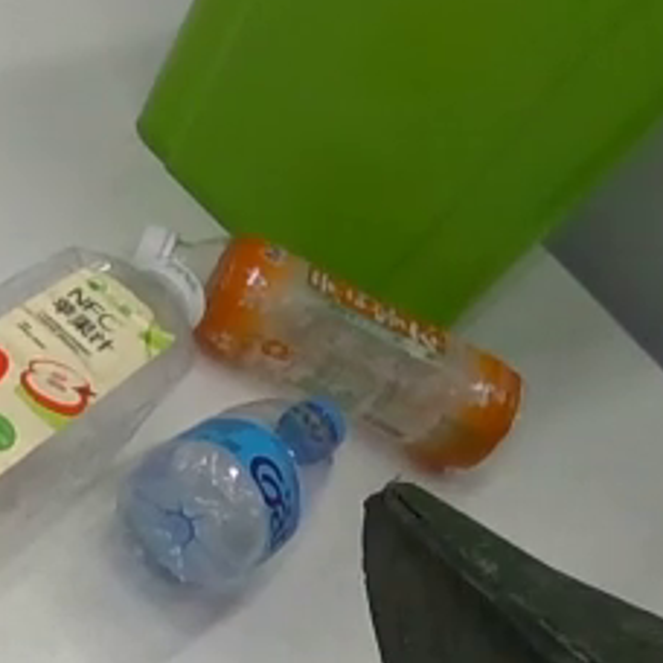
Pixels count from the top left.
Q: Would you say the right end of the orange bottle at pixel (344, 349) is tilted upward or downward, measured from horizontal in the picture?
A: down
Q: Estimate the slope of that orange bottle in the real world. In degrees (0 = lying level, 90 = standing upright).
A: 1°
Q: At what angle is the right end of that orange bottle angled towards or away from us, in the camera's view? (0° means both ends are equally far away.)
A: away by 16°
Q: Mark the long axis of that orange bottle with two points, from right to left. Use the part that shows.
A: (507, 433) and (188, 268)
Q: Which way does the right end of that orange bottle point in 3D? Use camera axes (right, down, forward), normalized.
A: x=0.85, y=0.45, z=0.26
